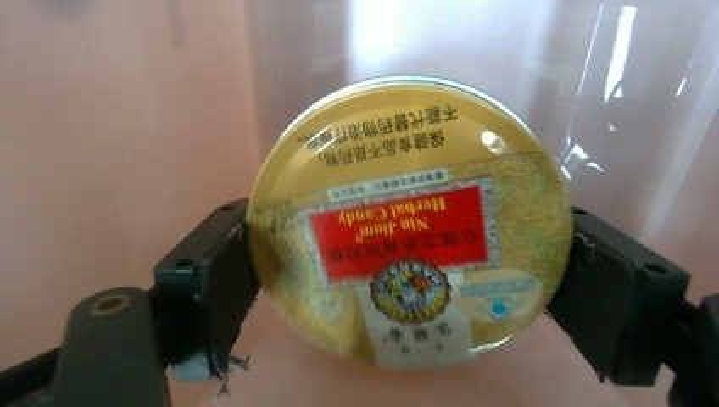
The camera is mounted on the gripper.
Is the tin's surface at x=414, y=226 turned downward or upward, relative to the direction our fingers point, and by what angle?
Down by 1 degree
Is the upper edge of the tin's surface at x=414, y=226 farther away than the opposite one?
No
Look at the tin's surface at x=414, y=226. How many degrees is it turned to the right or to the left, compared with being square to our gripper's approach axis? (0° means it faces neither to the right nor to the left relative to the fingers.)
Left by 6 degrees
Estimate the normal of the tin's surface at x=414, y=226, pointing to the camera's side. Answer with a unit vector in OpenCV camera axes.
(-0.09, 0.32, -0.94)
